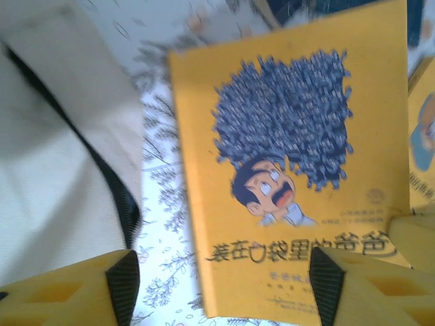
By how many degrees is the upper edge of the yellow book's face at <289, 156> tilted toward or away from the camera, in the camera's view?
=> toward by 8°
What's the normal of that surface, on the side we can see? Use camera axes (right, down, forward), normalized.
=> [-0.35, 0.17, -0.92]
